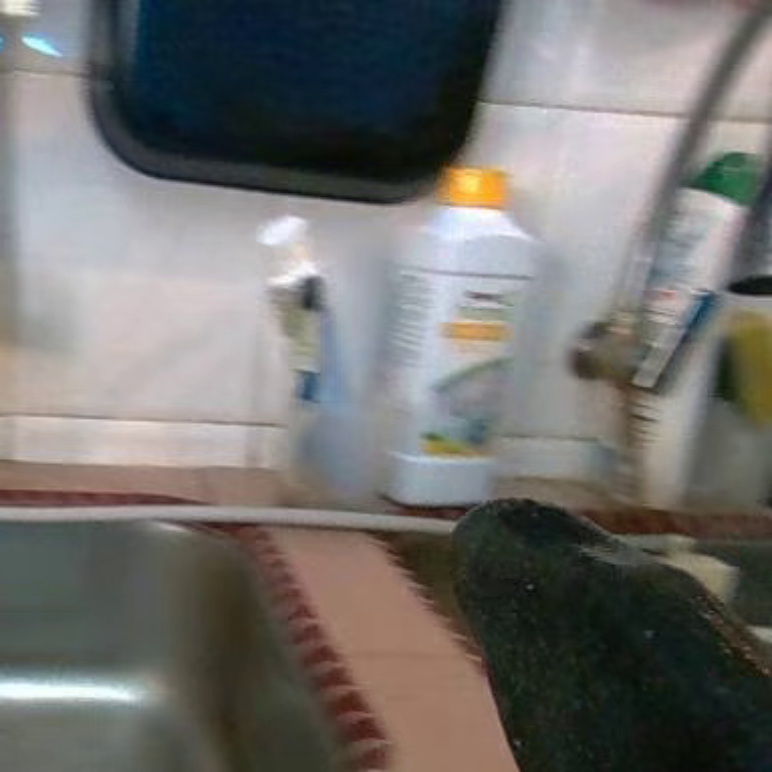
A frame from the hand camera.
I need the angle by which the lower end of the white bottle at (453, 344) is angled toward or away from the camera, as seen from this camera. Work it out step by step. Ends: lower (431, 508); upper (477, 168)
Axis, upper to lower (right, down, forward): [-0.10, 0.99, 0.11]
Result: 4 deg away from the camera
